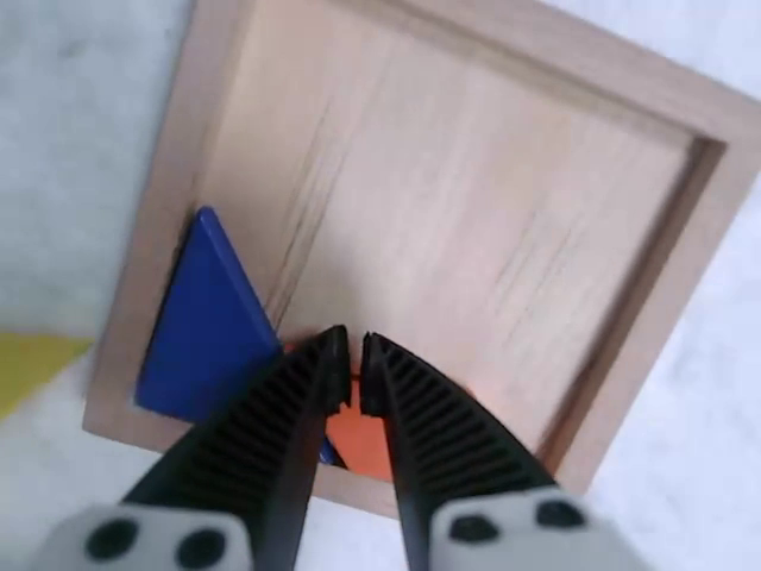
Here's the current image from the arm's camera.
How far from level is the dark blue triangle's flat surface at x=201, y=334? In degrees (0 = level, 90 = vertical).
1°.
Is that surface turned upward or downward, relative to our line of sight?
Down.
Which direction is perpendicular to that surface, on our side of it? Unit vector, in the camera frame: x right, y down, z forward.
(0.00, 0.22, -0.98)
